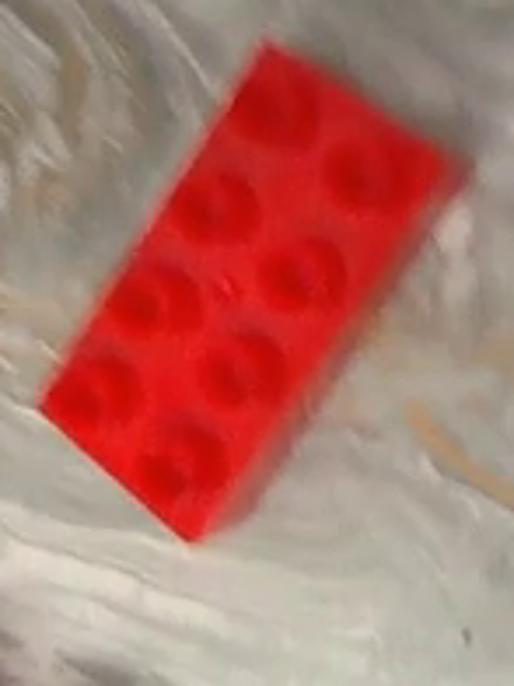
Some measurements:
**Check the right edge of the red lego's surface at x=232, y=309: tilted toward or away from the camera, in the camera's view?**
Toward the camera.

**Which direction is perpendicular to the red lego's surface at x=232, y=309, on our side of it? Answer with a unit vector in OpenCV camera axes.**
[-0.35, 0.10, -0.93]

